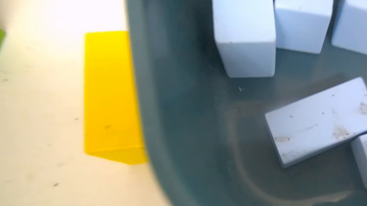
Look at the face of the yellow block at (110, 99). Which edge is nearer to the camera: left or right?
right
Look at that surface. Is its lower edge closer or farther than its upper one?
closer
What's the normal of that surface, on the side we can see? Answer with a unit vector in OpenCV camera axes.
x=-0.38, y=-0.41, z=-0.83
